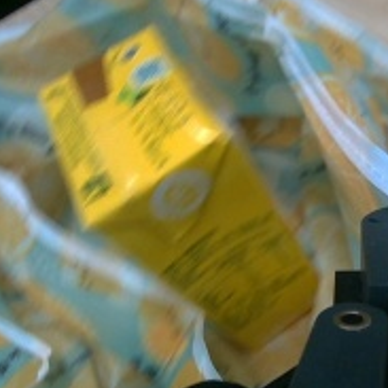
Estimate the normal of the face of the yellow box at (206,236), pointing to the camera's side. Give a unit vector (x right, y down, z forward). x=0.35, y=0.60, z=-0.72
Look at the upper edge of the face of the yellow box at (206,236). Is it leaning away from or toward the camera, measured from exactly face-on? toward
